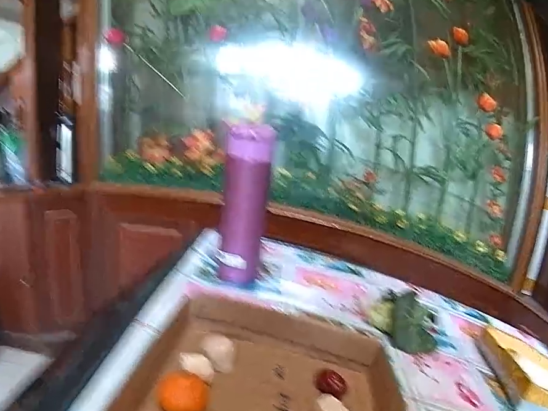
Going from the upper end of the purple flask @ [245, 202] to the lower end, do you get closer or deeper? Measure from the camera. Deeper.
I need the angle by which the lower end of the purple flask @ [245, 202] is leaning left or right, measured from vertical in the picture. 5 degrees left.
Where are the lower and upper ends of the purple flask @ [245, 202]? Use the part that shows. [235, 284] and [250, 122]
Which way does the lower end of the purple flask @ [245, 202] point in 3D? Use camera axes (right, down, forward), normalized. [-0.15, 0.98, 0.15]
